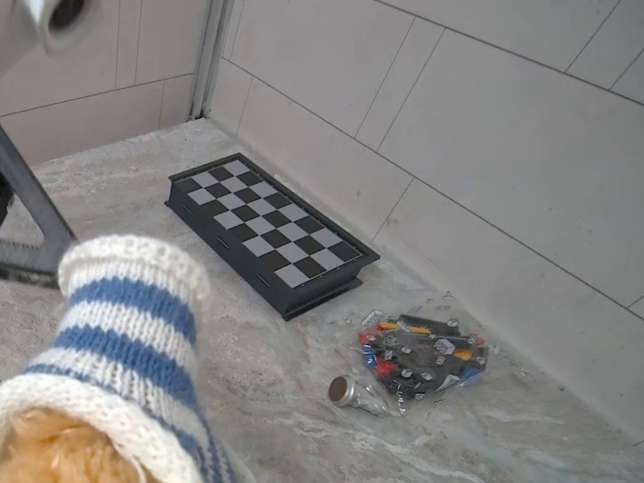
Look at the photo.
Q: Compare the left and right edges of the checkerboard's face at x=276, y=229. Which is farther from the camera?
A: right
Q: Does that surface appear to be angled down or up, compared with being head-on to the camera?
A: up
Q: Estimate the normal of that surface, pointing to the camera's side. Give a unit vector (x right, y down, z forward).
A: x=0.35, y=-0.77, z=-0.54
